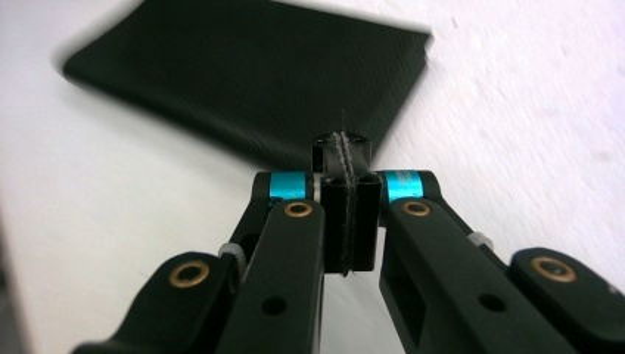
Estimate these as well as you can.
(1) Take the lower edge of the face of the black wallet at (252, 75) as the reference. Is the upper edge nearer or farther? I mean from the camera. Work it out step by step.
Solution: Normal (right, down, forward): [-0.13, -0.48, -0.87]
Result: farther
